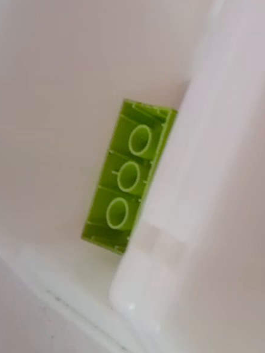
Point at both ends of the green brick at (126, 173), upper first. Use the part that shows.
(152, 98) and (101, 248)
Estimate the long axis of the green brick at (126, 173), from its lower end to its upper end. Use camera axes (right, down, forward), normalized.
[0.34, -0.94, 0.08]
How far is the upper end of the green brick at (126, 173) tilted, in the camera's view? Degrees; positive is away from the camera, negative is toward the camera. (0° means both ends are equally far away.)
5
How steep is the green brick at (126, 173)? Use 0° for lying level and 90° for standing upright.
3°.
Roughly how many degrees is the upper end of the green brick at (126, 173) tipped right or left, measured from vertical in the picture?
19° right.
